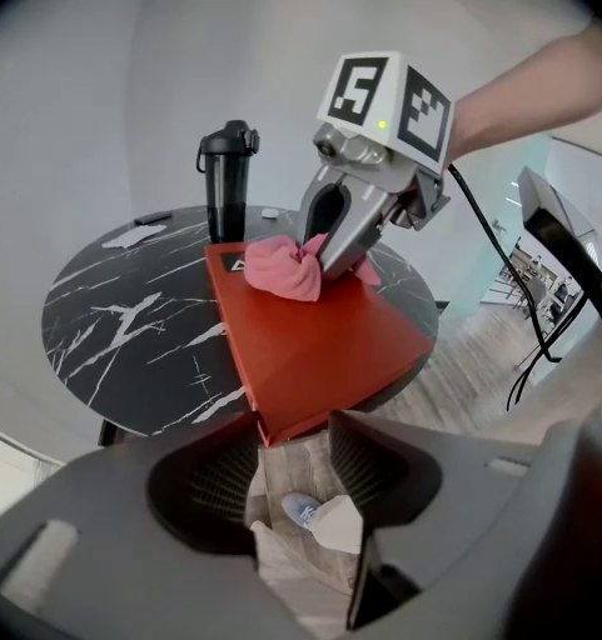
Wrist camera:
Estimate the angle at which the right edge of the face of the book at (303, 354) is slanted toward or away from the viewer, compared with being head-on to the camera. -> away by 13 degrees
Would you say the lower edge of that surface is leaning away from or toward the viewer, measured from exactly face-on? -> toward
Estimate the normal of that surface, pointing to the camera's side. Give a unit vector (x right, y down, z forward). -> (0.18, -0.73, -0.66)
